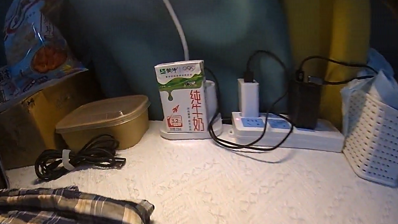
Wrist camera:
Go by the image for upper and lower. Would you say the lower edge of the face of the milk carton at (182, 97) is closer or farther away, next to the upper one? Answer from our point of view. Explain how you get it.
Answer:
Normal (right, down, forward): (-0.14, 0.32, -0.94)
Result: farther away
